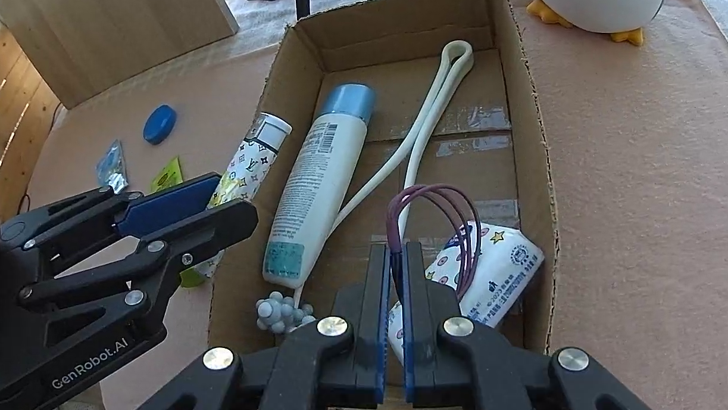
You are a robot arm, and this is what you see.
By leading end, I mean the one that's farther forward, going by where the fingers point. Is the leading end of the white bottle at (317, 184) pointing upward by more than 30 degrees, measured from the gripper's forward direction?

Yes.

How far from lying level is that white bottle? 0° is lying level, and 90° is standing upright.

3 degrees.

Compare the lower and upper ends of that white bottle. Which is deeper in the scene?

The upper end.

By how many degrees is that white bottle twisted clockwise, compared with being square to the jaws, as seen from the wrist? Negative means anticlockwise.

21

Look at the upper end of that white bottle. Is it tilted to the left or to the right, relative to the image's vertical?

To the right.

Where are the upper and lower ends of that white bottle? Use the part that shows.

(359, 82) and (279, 286)

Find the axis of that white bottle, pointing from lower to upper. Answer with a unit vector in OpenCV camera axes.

x=0.30, y=-0.90, z=0.33

